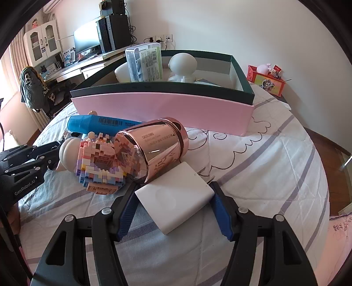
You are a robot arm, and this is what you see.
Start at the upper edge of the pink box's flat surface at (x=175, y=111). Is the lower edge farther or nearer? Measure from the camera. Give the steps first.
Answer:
Normal (right, down, forward): x=-0.25, y=0.71, z=-0.65
Result: Farther.
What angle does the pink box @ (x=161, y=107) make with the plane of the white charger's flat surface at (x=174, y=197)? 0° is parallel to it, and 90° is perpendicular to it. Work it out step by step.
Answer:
Ends: left (x=71, y=103); right (x=251, y=124)
Axis, right to left (right, down, forward): x=-0.97, y=-0.19, z=0.18
Other normal: x=0.00, y=-0.63, z=-0.78
Result: 1 degree.
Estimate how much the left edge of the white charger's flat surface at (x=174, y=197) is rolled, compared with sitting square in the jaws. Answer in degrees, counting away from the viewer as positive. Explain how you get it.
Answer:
Normal (right, down, forward): x=0.00, y=-0.63, z=-0.78
Line between the fingertips: x=1.00, y=0.00, z=0.02
Result: 1
